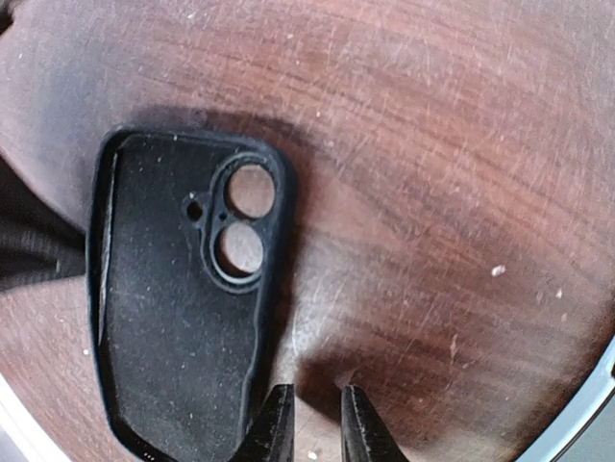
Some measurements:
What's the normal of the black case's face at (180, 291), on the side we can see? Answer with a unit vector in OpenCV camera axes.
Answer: x=-0.28, y=0.10, z=-0.96
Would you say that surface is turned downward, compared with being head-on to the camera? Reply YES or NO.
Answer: YES
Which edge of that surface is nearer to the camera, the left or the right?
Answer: the right edge
